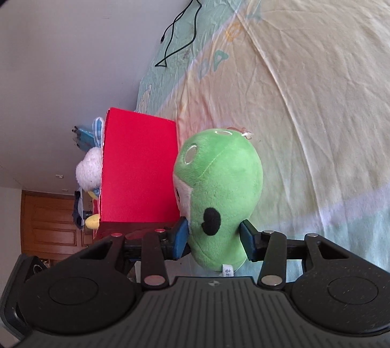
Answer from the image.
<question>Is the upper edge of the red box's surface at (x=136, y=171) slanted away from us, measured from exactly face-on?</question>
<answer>yep</answer>
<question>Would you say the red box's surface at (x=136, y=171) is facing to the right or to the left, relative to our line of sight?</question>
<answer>right</answer>
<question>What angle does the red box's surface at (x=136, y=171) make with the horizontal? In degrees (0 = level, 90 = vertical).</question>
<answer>89 degrees</answer>
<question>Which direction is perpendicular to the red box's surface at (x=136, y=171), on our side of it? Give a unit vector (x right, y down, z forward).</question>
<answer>(0.52, -0.37, -0.77)</answer>
